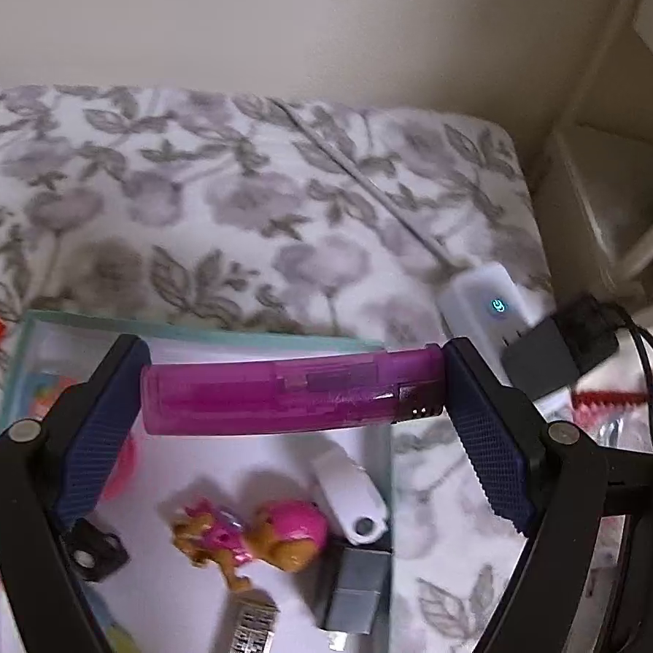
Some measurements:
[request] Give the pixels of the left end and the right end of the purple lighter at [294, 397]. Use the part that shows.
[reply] [141, 401] and [445, 378]
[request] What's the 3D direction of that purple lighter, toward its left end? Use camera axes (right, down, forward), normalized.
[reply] [-0.99, 0.08, -0.13]
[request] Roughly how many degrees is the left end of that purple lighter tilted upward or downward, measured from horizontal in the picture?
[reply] 4° downward
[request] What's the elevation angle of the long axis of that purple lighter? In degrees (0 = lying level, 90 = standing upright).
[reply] 3°
